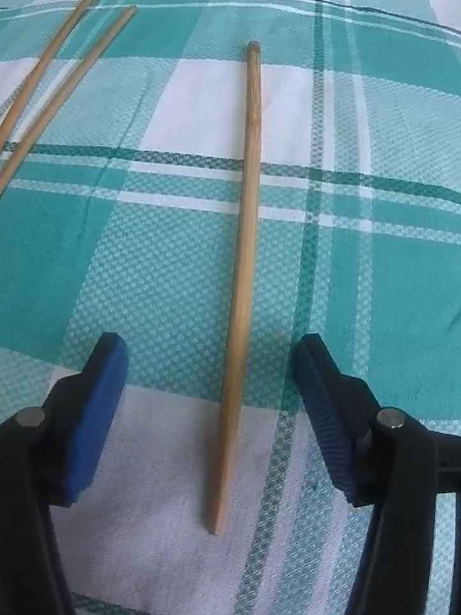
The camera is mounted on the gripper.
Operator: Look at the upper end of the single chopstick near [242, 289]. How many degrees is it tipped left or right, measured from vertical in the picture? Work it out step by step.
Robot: Ends: upper [258, 41]; lower [214, 534]
Result: right by 5 degrees
